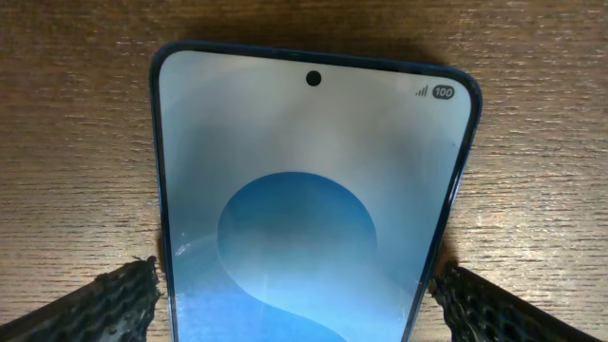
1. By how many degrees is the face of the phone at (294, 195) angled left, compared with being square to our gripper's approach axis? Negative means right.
3
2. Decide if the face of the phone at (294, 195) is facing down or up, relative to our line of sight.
down
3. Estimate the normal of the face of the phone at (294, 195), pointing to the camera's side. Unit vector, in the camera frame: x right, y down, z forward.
[-0.06, 0.35, -0.93]
